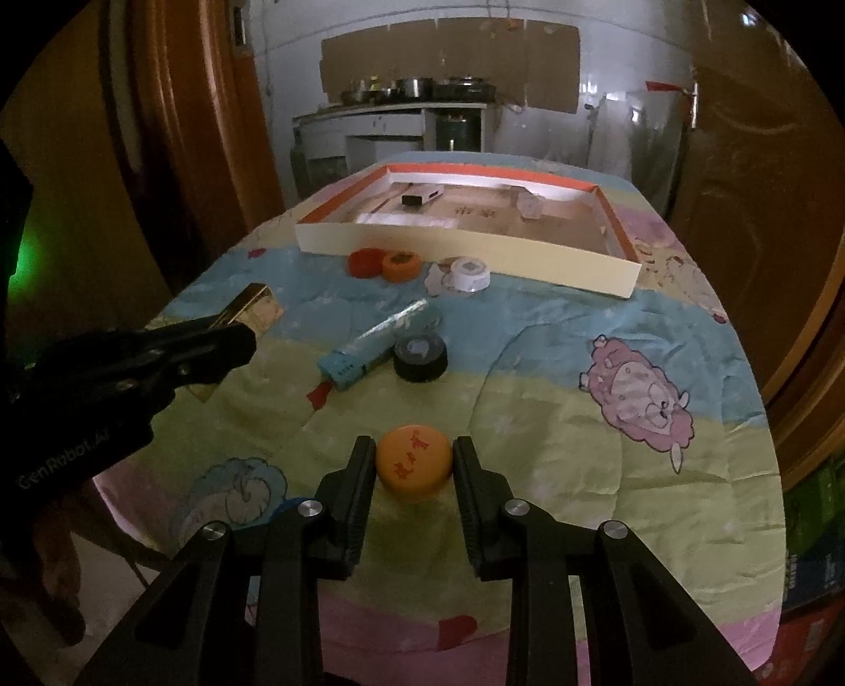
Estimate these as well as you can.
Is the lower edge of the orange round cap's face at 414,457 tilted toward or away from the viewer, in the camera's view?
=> Toward the viewer.
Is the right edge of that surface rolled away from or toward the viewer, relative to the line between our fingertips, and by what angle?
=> 1 deg away from the viewer.
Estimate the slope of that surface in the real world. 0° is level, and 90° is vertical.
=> 5 deg.
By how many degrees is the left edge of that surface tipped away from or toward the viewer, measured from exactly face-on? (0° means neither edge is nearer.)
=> 1 deg toward the viewer.
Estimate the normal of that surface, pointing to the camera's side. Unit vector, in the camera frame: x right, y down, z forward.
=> (0.04, -0.73, -0.68)
